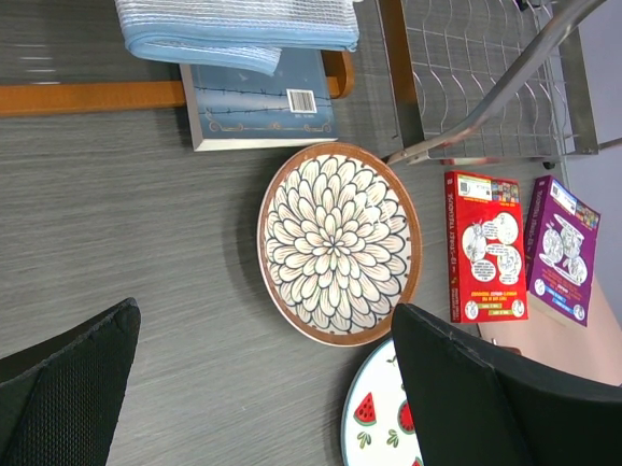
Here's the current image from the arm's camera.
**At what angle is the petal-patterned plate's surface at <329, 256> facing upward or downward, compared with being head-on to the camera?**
up by 8°

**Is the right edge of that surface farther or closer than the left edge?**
farther

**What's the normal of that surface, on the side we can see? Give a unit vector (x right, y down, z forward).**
x=0.54, y=-0.16, z=-0.83

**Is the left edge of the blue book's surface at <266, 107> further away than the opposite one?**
no

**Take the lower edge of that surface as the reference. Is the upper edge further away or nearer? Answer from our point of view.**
further away

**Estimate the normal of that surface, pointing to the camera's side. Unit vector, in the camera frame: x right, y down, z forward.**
x=0.57, y=-0.15, z=-0.81

